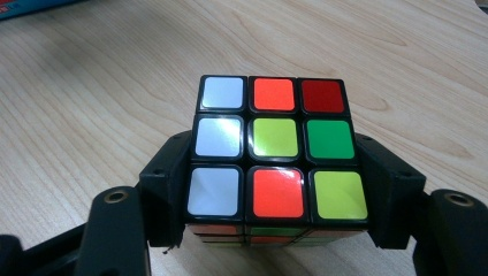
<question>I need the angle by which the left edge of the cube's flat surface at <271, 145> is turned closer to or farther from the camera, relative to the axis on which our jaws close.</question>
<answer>0°</answer>
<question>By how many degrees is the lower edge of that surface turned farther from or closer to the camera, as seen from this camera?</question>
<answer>28° closer</answer>
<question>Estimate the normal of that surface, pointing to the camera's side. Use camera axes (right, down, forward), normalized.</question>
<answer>x=0.00, y=-0.49, z=-0.87</answer>
